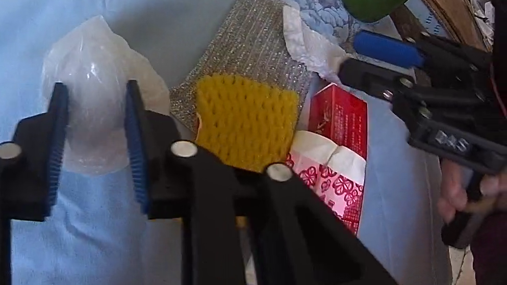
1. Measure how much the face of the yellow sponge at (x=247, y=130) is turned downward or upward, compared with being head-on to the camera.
Upward by 15 degrees
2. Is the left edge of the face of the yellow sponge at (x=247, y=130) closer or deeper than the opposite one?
Closer
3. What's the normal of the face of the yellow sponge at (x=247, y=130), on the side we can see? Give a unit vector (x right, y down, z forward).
(0.47, -0.19, -0.86)
